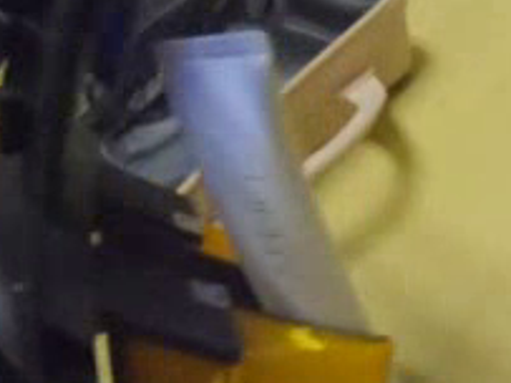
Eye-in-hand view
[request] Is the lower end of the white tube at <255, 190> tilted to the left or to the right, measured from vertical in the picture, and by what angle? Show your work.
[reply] Ends: lower <341, 342>; upper <191, 30>
Result: right by 26°
